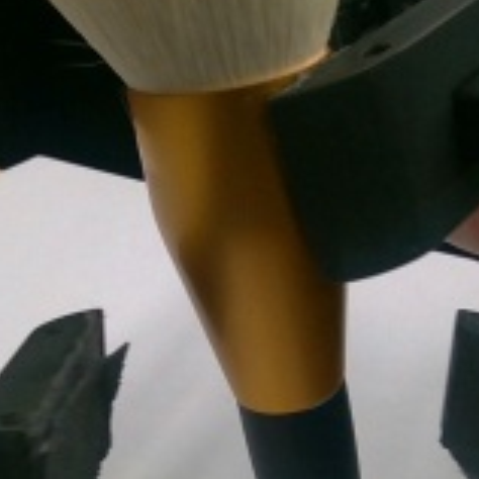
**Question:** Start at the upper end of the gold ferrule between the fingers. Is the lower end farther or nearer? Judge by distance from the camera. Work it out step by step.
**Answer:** Ends: lower x=304, y=409; upper x=177, y=72
Axis, upper to lower (right, down, forward): (0.32, 0.84, 0.43)
Result: Farther

